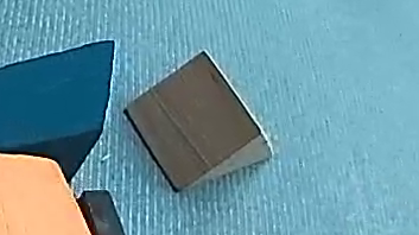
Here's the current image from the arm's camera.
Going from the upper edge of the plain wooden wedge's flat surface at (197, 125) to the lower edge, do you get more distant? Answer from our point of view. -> no
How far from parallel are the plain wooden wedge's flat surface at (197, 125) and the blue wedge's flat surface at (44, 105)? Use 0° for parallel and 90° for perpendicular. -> 29°
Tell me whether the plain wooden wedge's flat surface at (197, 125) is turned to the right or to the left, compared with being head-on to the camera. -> left
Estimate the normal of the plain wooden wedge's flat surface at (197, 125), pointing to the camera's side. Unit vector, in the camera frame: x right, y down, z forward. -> (-0.19, -0.20, -0.96)
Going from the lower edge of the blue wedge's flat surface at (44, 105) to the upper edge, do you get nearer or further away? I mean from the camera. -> further away
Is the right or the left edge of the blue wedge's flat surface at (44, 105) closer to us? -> right
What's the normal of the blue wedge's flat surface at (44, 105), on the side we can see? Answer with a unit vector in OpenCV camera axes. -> (-0.32, -0.61, -0.73)
